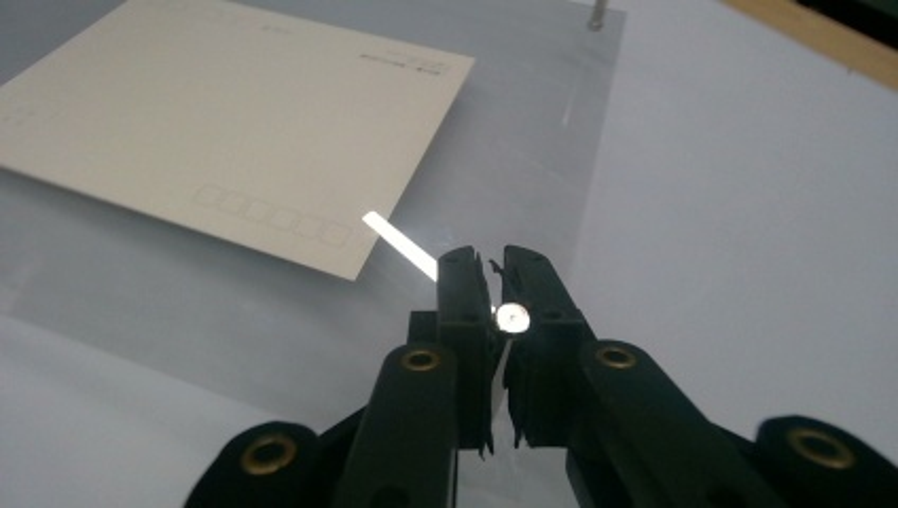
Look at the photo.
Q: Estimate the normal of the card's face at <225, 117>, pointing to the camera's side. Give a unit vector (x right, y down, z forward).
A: x=0.08, y=-0.53, z=-0.85
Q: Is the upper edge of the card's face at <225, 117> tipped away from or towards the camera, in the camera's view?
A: away from the camera
